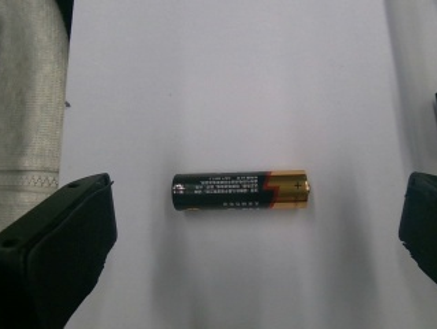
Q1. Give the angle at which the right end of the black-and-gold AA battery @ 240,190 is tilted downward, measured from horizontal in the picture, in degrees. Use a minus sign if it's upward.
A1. -2

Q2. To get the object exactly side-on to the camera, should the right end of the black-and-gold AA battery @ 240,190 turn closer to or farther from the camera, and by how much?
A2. turn it farther from the camera by 3 degrees

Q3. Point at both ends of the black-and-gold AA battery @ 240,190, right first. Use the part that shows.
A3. 309,188 and 171,192

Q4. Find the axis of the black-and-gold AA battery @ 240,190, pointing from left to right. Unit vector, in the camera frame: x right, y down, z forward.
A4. (0.99, -0.03, -0.11)

